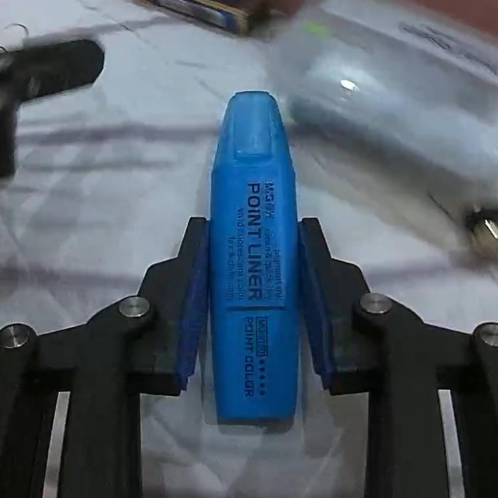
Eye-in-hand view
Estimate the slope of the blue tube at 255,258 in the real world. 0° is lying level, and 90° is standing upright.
6°.
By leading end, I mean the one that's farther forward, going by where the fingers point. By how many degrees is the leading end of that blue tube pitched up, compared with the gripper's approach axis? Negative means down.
46
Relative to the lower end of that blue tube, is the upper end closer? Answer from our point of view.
No.
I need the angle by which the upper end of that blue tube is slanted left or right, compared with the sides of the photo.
Left by 1°.
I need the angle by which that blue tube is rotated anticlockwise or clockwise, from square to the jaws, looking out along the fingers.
Anticlockwise by 2°.
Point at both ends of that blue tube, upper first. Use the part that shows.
251,92 and 259,421
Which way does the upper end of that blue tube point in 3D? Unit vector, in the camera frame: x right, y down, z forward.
[-0.02, -0.98, 0.22]
